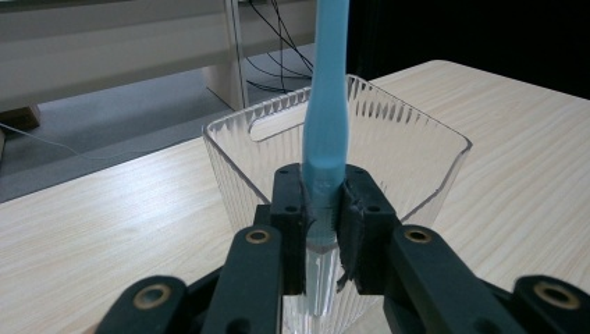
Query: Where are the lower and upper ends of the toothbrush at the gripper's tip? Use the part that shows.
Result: (x=319, y=315) and (x=331, y=0)
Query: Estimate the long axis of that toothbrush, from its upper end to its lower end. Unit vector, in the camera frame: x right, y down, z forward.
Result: [0.00, 0.95, 0.31]
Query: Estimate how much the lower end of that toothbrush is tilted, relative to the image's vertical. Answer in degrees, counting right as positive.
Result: -2
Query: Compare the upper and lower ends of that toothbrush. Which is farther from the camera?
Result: the lower end
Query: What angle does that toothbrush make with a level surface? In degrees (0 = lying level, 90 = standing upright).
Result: 71°
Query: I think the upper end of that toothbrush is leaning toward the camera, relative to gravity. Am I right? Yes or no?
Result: no
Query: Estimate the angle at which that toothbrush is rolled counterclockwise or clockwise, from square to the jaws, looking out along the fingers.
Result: 0°
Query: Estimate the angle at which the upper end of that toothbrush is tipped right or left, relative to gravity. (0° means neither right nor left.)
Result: 0°
